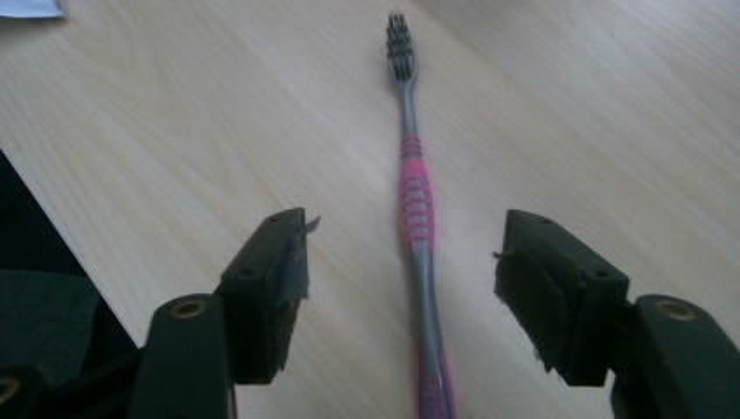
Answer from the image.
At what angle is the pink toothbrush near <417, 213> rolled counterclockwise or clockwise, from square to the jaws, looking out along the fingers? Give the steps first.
Ends: upper <396, 12>; lower <437, 418>
Axis, lower to upper (right, down, forward): (-0.06, -0.96, 0.28)
Fingers: (-0.01, -0.31, 0.95)
Result: 4 degrees counterclockwise
